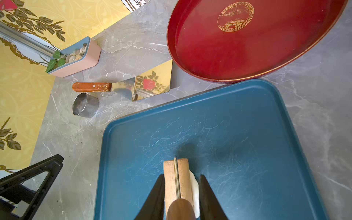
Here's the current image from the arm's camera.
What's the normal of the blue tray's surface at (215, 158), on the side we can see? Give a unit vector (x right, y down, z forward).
[-0.41, -0.28, -0.86]

